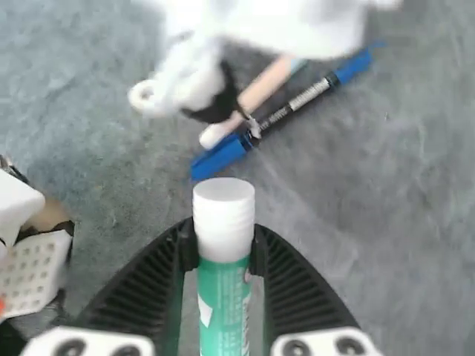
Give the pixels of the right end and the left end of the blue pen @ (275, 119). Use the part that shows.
(371, 54) and (190, 176)
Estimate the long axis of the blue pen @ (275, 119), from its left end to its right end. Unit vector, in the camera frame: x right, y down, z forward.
(0.83, -0.55, -0.13)
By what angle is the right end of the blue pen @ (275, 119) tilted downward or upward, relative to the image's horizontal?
34° up.
